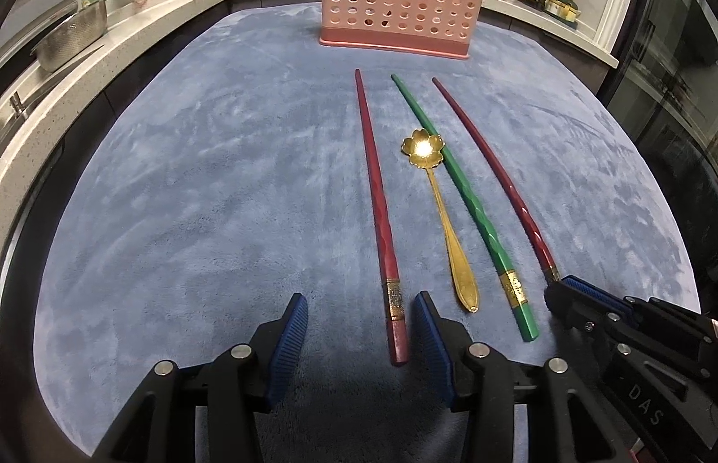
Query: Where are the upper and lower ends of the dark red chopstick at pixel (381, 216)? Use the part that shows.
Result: (356, 69) and (401, 365)
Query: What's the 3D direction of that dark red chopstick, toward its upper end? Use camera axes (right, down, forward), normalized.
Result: [-0.08, -0.86, 0.50]
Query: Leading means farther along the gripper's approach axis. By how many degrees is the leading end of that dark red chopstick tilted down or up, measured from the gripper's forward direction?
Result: 43° up
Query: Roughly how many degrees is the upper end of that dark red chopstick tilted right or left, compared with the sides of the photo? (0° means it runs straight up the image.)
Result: 9° left
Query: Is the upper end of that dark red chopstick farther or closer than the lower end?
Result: farther
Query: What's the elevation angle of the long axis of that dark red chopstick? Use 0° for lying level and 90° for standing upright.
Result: 0°
